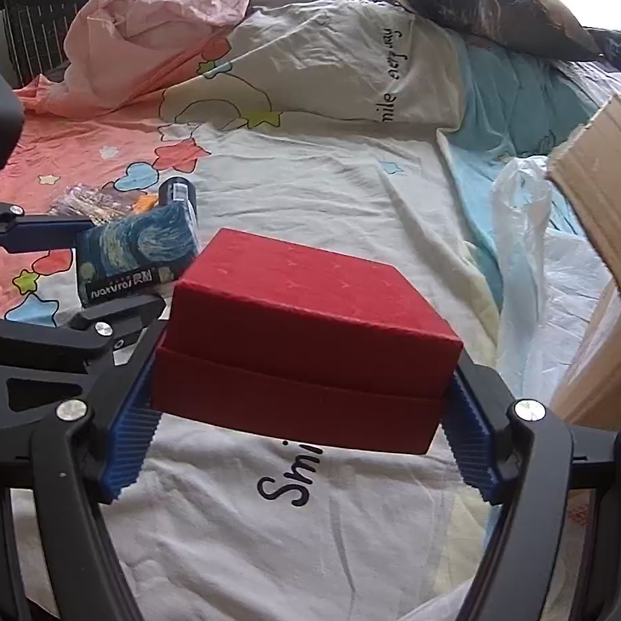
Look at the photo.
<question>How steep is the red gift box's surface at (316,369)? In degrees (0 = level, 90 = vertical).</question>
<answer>57 deg</answer>
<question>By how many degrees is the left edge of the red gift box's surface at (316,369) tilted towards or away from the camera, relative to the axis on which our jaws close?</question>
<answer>towards by 2 deg</answer>
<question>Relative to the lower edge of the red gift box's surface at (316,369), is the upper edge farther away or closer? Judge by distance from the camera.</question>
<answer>closer</answer>
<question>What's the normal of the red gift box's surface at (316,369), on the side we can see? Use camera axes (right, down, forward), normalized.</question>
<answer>x=0.06, y=0.33, z=-0.94</answer>
